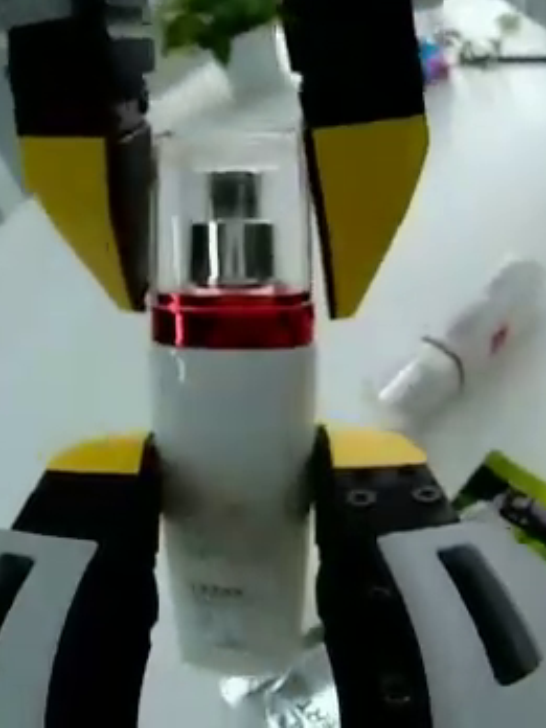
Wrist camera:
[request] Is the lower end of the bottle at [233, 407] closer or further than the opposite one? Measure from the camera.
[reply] Further.
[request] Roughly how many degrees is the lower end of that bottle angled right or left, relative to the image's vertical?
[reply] 0°.
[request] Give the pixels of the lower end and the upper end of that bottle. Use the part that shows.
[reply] [234, 674] and [230, 132]
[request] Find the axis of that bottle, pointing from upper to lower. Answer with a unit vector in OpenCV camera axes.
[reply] [0.00, 0.98, 0.22]
